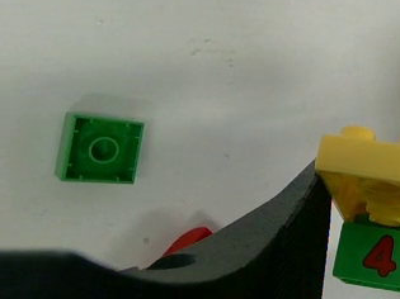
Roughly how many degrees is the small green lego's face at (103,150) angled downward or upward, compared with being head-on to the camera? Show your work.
Normal (right, down, forward): [0.33, 0.09, -0.94]
Result: down by 5°
